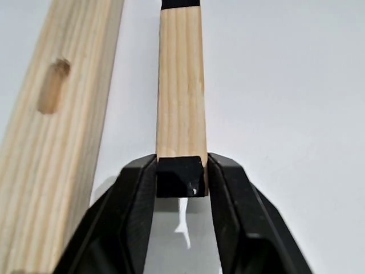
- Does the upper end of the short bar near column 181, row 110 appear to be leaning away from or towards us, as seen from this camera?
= Away.
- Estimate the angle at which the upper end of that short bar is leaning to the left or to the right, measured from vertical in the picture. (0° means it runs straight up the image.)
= 1 degree left.
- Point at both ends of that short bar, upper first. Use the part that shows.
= column 179, row 0 and column 183, row 196
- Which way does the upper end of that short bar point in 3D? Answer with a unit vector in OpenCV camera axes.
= (-0.02, -0.95, 0.31)
